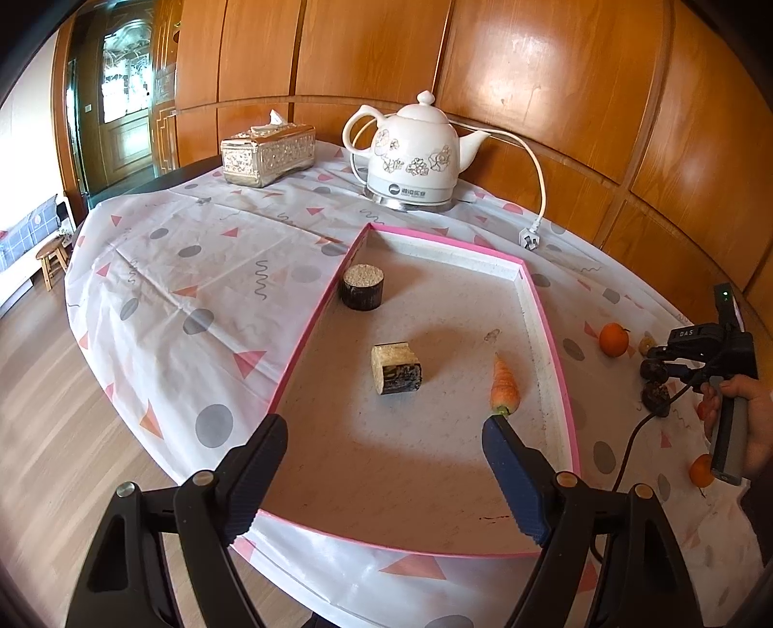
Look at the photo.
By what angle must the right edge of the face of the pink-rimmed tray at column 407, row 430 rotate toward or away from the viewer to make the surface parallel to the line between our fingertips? Turn it toward the viewer by 7 degrees.
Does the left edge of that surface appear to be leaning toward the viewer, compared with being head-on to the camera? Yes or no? Yes.
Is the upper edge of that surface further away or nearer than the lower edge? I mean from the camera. Further away.
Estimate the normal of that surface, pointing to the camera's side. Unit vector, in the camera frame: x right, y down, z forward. (0.14, -0.73, -0.67)
